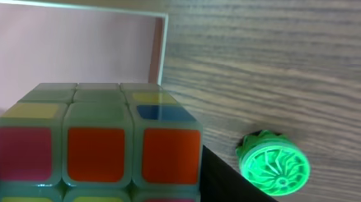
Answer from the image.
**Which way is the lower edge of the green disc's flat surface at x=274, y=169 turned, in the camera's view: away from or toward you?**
away from me

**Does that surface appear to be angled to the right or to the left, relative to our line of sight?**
to the right

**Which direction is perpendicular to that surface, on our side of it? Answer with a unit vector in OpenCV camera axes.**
x=0.10, y=0.40, z=-0.91

